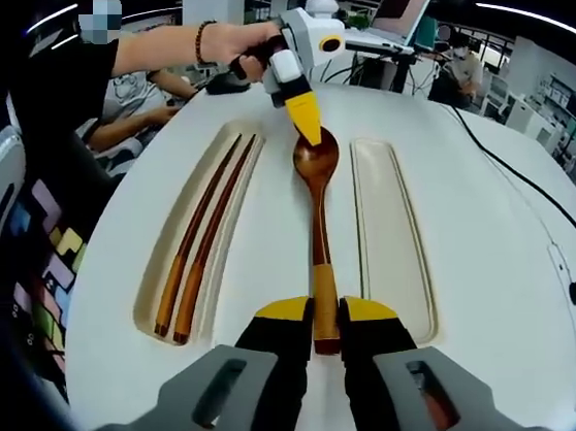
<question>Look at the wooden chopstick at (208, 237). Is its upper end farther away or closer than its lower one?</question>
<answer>Farther away</answer>
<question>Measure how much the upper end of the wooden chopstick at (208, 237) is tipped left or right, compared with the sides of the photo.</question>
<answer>20° right</answer>
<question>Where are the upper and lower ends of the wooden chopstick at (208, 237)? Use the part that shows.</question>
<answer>(255, 135) and (179, 343)</answer>
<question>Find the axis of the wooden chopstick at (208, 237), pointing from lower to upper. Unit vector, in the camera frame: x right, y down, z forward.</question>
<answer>x=0.14, y=-0.77, z=0.62</answer>
